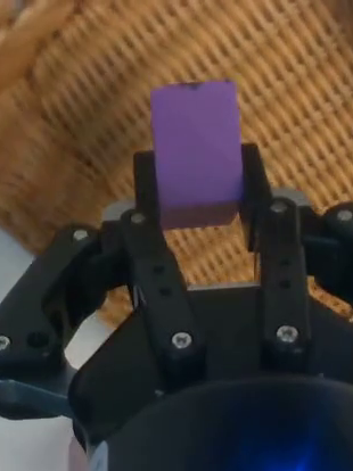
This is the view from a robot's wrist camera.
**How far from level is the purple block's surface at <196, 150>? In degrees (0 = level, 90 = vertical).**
37 degrees

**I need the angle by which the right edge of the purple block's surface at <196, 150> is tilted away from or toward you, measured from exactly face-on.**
away from me by 8 degrees

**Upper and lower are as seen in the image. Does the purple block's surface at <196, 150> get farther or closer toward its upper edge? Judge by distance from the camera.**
farther

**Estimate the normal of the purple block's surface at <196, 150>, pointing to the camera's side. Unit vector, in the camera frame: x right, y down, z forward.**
[0.11, -0.10, -0.99]

